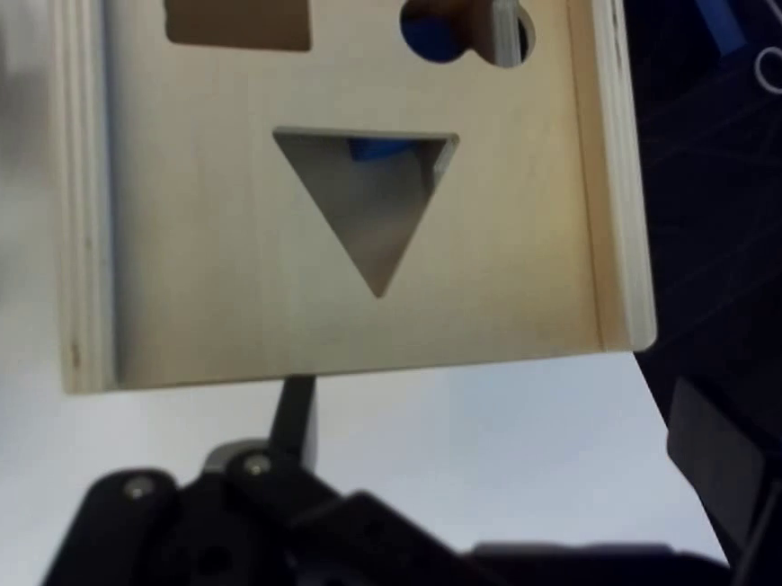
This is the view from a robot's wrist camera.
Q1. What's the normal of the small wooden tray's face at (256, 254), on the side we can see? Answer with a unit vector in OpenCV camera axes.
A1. (0.31, -0.16, -0.93)

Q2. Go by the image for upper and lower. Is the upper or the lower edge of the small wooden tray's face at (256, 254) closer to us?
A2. The lower edge

